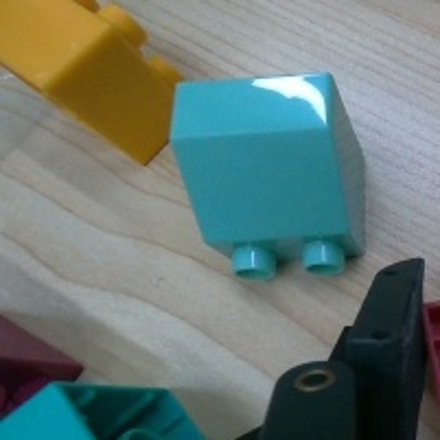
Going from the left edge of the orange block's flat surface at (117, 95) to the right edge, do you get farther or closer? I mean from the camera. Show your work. Normal (right, down, forward): x=0.63, y=0.51, z=-0.59
Result: Farther.
